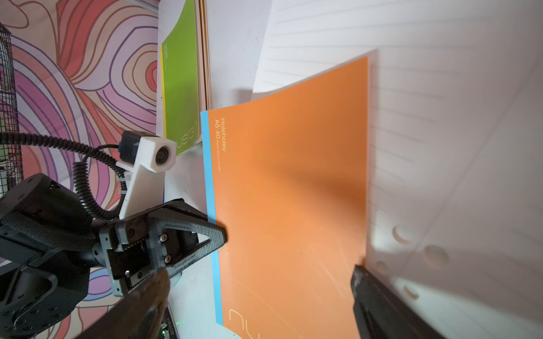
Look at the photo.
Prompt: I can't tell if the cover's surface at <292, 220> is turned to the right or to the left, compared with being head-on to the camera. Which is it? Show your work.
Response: Normal (right, down, forward): x=-0.70, y=0.02, z=-0.71
Result: to the left

